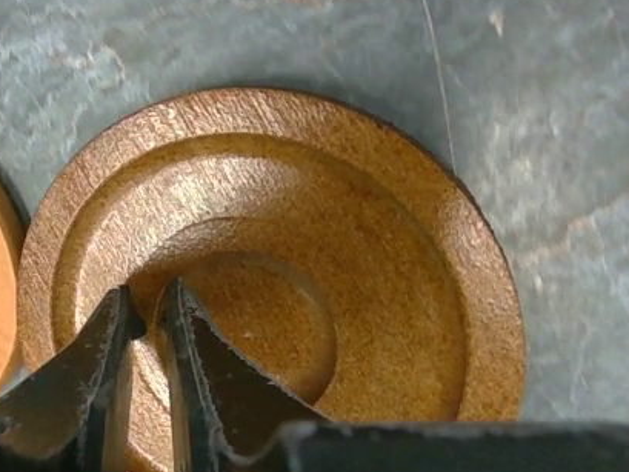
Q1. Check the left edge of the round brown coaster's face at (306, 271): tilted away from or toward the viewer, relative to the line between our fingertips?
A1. Away.

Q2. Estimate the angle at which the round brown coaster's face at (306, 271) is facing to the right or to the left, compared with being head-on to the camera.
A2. 8 degrees left.

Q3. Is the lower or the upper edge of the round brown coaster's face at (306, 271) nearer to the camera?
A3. Upper.

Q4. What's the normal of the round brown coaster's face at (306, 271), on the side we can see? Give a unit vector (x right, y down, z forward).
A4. x=-0.12, y=0.24, z=-0.96

